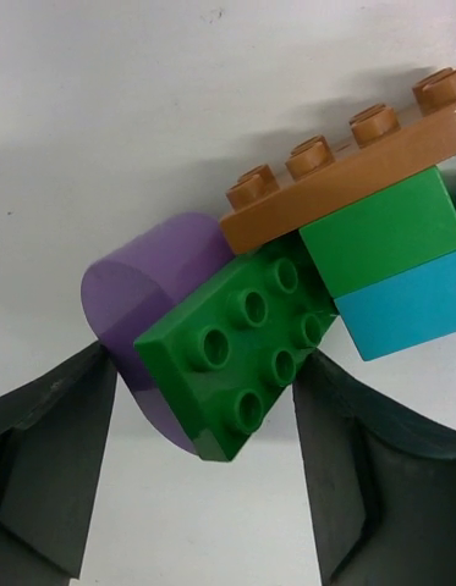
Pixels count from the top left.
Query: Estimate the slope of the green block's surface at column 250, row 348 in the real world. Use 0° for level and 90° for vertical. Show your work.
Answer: Normal (right, down, forward): x=0.67, y=-0.15, z=-0.73
Up: x=-0.21, y=0.40, z=-0.89
Result: 63°
